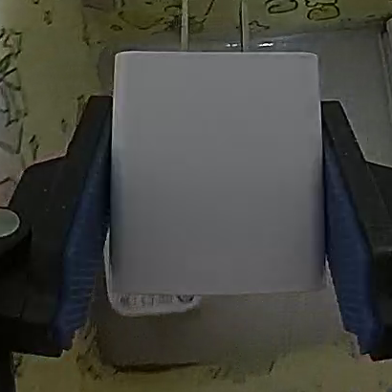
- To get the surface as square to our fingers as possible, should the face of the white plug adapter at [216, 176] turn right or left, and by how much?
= Turn it 1 deg left.
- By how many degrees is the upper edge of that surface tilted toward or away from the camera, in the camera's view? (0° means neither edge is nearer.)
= 6 deg away from the camera.
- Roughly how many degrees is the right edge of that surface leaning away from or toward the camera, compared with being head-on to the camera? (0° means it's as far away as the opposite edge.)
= 2 deg away from the camera.
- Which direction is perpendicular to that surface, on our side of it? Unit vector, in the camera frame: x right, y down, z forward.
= (0.01, -0.08, -1.00)
